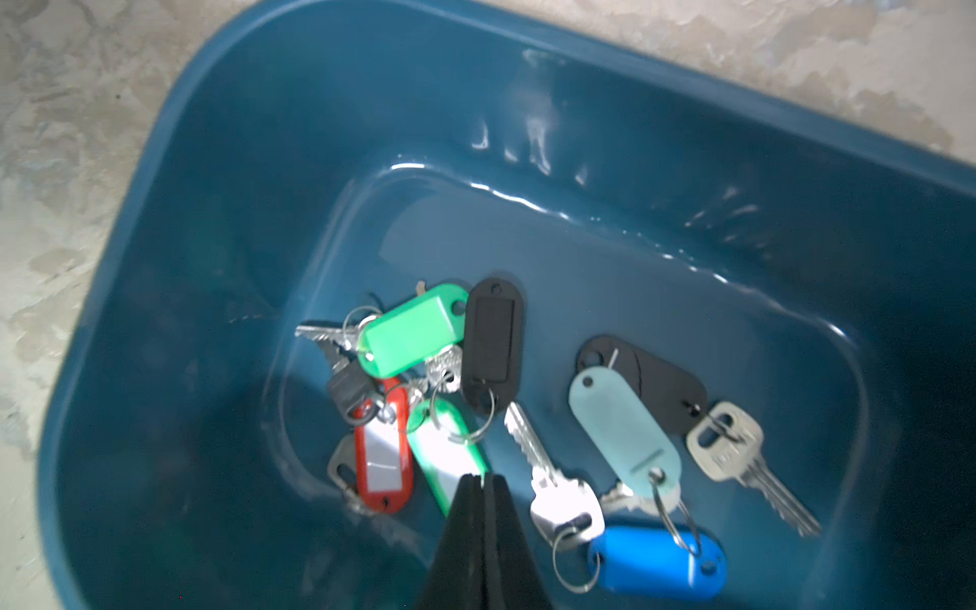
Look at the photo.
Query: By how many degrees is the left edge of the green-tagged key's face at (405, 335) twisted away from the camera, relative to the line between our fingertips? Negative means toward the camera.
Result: -1
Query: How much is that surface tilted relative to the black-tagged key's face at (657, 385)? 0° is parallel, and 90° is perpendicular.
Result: 7°
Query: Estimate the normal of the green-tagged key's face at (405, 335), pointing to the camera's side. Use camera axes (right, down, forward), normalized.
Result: [0.03, 0.01, -1.00]
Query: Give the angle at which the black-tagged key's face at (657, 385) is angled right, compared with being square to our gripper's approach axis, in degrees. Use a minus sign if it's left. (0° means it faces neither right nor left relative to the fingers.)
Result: -5
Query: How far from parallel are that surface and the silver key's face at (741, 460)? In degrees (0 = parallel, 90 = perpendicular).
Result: 4°
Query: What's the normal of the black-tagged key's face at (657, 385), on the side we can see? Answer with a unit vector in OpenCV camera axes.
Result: [-0.06, -0.06, -1.00]
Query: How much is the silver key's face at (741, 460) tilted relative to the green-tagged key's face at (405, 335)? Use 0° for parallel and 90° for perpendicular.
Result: 5°
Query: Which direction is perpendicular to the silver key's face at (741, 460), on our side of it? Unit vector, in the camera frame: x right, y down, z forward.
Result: [-0.05, 0.00, -1.00]
